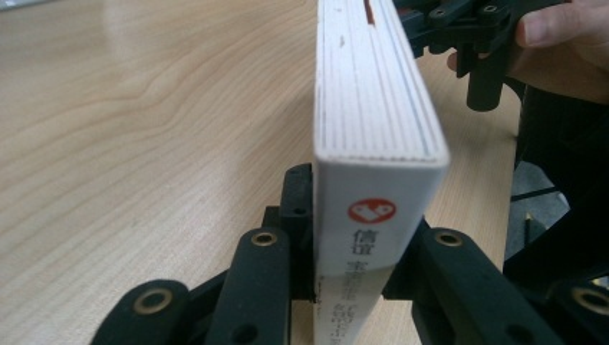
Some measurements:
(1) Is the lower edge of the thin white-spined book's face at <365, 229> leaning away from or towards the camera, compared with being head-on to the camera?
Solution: Away
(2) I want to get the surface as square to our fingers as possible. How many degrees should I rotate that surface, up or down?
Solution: Turn it 28 degrees up
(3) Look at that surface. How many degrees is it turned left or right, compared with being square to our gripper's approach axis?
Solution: 3 degrees left
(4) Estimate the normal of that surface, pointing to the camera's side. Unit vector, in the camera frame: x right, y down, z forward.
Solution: x=-0.05, y=0.71, z=-0.70
